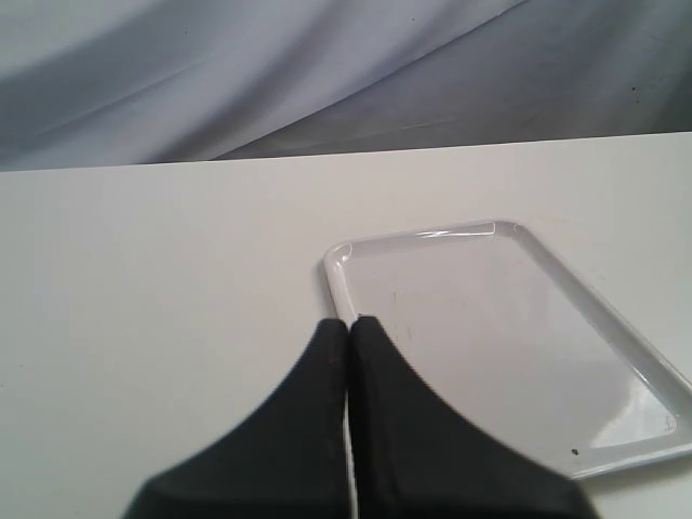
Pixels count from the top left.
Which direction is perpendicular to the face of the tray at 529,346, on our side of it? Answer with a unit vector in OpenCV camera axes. (-0.04, -0.82, -0.57)
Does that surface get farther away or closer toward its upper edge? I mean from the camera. farther away
